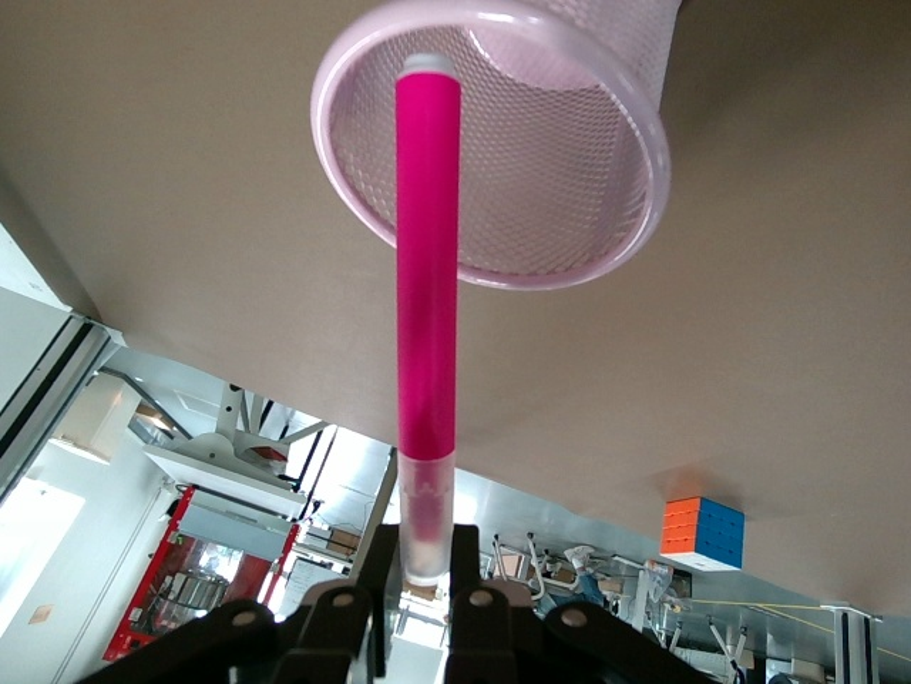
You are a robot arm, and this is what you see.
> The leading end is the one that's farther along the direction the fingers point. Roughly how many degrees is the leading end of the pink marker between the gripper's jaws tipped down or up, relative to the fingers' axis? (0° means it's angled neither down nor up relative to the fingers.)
71° down
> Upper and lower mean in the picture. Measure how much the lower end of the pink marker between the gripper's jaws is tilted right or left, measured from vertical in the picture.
0°
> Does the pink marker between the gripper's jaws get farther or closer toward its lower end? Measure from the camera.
farther
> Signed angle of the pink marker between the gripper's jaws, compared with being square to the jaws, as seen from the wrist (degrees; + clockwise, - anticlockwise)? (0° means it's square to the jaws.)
3
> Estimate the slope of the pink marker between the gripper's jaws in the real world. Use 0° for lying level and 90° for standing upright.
38°
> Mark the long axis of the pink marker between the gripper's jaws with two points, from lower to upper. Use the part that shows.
<426, 585> and <427, 54>
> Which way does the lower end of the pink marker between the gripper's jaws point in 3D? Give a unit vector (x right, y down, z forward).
x=-0.02, y=0.92, z=0.40
